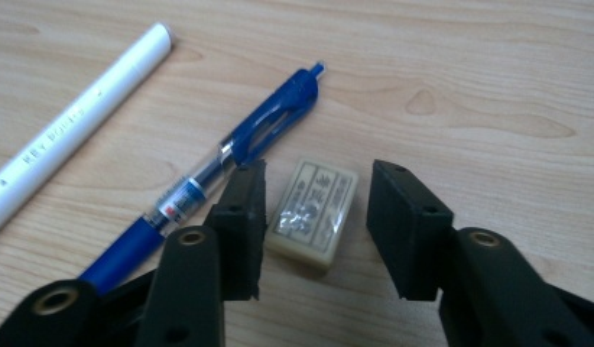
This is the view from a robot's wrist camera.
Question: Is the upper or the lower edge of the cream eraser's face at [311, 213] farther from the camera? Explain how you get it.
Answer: Normal (right, down, forward): (0.02, -0.50, -0.87)
Result: upper

